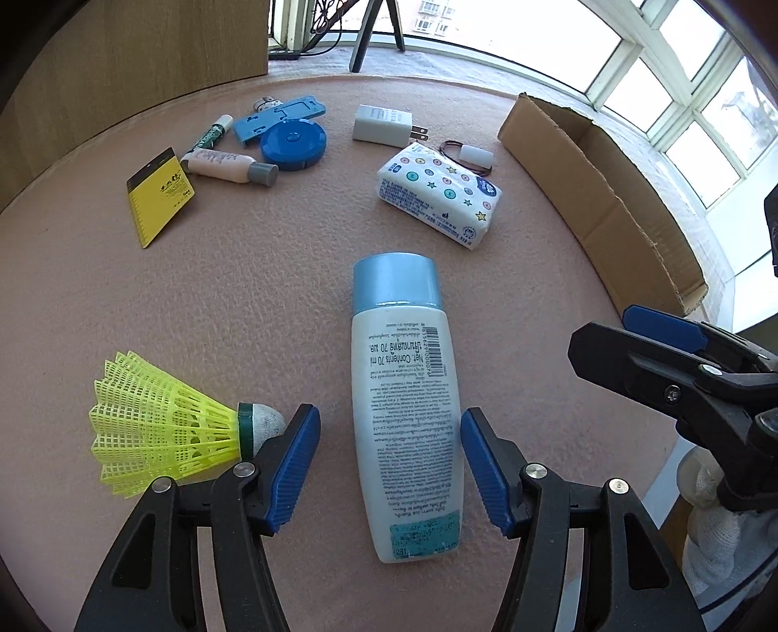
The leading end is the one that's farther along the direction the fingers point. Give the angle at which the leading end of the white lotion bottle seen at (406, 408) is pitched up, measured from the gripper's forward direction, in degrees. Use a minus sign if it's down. 57
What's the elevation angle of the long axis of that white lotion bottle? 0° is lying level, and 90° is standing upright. 3 degrees
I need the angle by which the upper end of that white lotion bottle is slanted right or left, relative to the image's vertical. left by 4 degrees
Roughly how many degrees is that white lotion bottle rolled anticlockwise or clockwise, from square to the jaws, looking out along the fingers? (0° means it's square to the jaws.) anticlockwise by 5 degrees
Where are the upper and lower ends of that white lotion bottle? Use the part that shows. (393, 252) and (417, 561)
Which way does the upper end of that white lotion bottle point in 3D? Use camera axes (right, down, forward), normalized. (-0.07, -0.93, 0.35)
